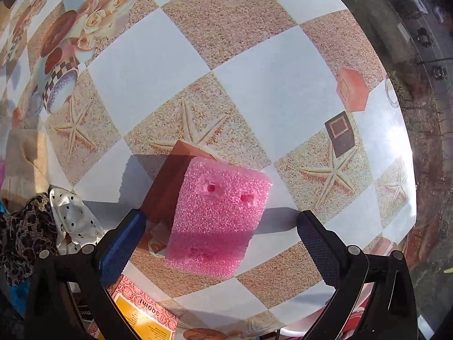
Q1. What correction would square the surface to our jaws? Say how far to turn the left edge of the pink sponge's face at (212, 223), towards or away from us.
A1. turn it 1° away from us

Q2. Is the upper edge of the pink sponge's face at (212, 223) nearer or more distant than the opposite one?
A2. nearer

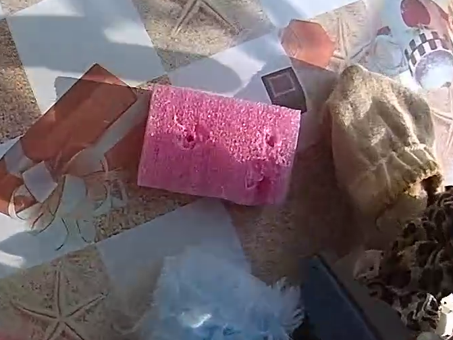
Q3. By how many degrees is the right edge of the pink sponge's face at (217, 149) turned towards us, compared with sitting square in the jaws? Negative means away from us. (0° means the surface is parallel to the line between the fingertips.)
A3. 5

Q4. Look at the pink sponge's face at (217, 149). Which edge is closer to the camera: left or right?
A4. left

